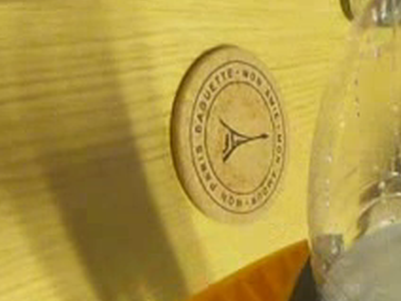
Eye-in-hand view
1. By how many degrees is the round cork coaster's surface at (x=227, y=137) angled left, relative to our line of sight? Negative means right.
-51
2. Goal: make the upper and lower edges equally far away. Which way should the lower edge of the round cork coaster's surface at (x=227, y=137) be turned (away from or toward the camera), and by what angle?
turn it away from the camera by 1 deg
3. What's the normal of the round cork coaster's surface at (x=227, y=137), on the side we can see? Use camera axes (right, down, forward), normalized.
[0.75, 0.00, -0.66]
